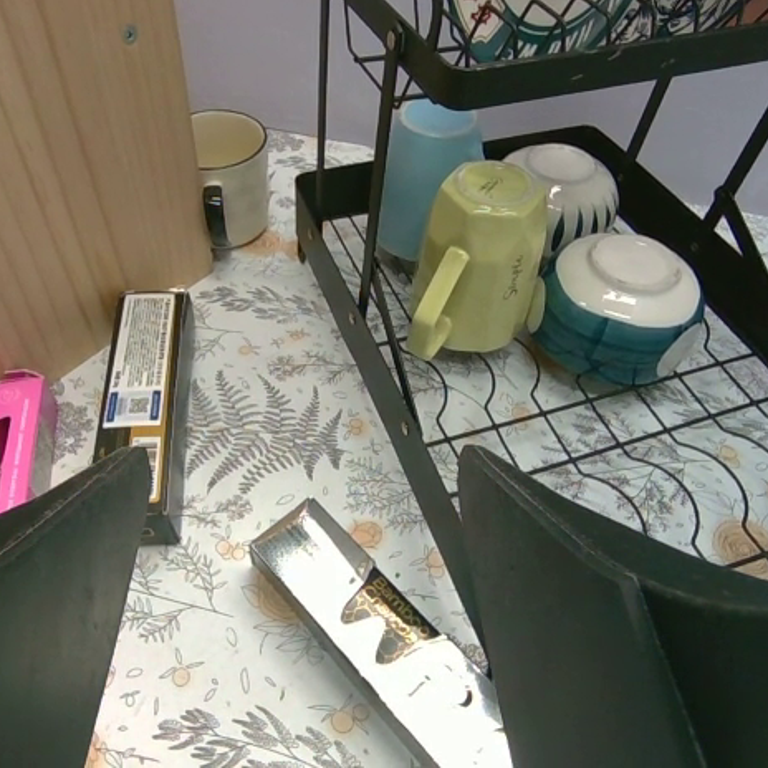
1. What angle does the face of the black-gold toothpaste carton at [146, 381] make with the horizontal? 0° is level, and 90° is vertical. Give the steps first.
Normal (right, down, forward): x=0.10, y=-0.63, z=-0.77
Up: x=0.08, y=-0.62, z=-0.78
Result: 1°
